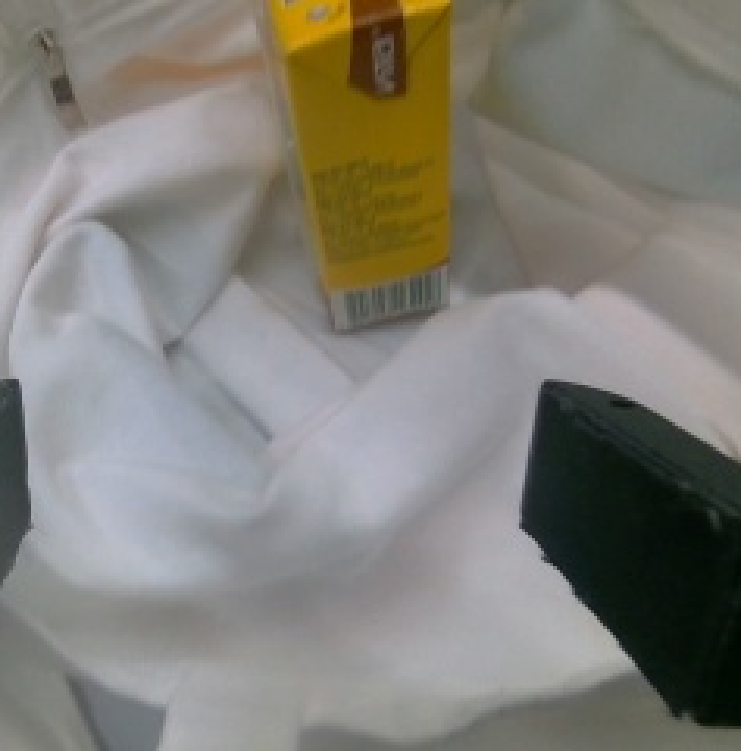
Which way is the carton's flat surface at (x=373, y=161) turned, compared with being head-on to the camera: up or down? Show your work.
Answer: Normal (right, down, forward): x=0.21, y=0.76, z=-0.62
Result: down
